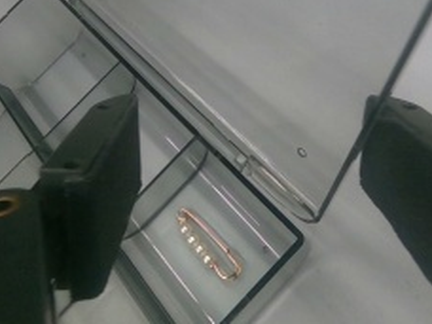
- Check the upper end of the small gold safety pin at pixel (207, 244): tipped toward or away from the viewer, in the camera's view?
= away
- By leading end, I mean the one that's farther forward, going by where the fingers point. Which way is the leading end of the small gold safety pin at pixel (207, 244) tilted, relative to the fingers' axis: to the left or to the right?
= left
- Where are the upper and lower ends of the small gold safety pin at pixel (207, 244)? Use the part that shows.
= (178, 211) and (237, 278)
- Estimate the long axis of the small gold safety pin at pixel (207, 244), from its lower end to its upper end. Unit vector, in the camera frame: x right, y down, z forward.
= [-0.67, -0.64, 0.38]
